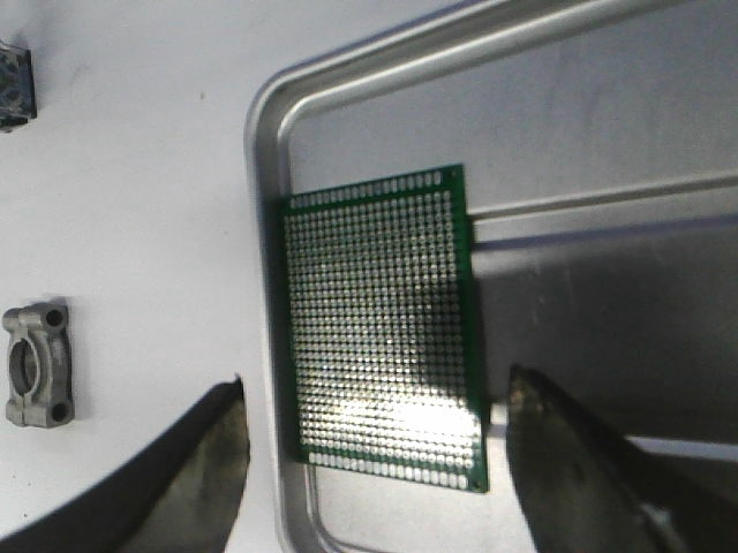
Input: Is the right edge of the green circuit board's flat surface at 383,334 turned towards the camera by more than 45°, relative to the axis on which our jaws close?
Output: No
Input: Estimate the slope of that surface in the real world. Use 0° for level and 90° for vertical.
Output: 1°
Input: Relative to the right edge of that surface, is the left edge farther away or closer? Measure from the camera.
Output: Farther away
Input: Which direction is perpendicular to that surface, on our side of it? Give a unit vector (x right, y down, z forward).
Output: (-0.56, 0.06, -0.82)
